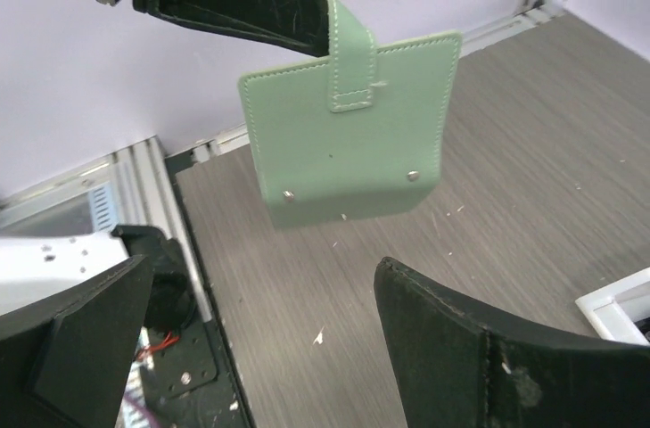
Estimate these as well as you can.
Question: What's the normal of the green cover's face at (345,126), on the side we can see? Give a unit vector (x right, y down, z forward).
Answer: (0.28, 0.67, -0.69)

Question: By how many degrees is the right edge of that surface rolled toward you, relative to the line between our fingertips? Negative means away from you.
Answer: -10

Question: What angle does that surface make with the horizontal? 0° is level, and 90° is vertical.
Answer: 76 degrees

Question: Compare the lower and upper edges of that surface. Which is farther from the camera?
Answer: the lower edge

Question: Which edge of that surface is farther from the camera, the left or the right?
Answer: the right edge

